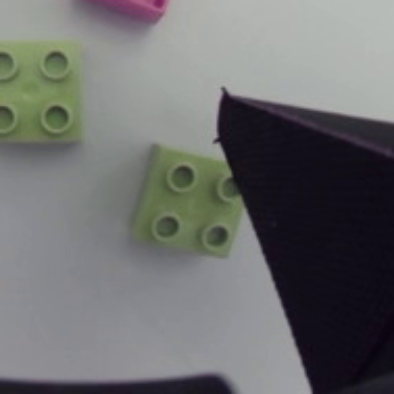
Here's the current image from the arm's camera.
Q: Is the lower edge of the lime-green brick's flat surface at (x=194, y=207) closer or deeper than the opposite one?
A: deeper
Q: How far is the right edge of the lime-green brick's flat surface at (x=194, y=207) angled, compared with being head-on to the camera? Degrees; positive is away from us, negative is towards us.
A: 12
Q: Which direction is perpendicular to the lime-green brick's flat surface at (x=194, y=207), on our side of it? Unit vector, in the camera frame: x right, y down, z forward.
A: x=0.21, y=0.14, z=-0.97
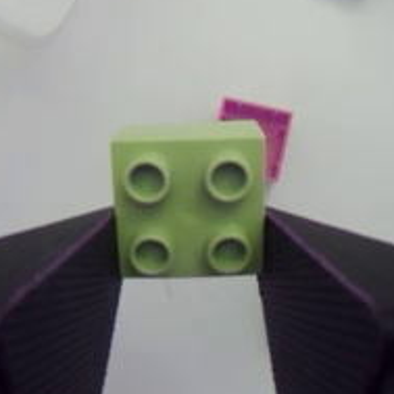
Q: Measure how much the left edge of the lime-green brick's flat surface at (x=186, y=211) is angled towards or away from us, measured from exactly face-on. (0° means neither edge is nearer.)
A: away from us by 1°
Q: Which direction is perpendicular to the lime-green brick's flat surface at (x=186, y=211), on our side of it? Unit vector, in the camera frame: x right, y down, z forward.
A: x=0.00, y=0.27, z=-0.96
